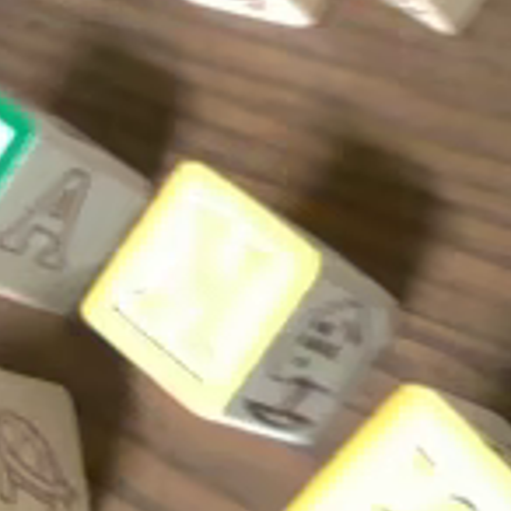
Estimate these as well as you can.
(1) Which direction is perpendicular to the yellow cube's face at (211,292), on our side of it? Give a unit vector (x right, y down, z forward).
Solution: x=-0.52, y=-0.26, z=-0.82
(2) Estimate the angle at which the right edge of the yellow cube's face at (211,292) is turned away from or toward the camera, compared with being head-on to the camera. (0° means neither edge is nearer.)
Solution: 34 degrees toward.
